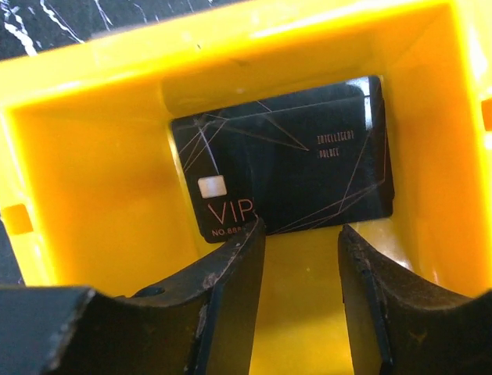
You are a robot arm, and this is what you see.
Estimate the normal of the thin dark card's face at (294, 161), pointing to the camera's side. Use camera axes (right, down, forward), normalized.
(-0.23, 0.16, -0.96)

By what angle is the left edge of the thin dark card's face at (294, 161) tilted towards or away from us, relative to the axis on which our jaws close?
4° away from us

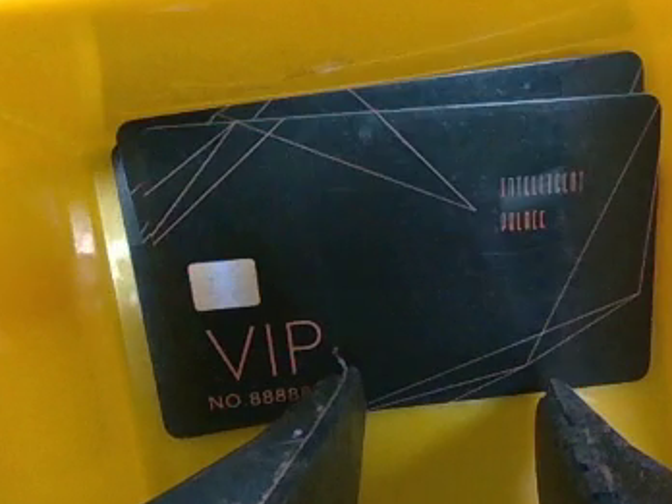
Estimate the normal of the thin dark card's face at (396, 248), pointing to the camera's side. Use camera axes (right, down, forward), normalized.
(-0.05, 0.15, -0.99)

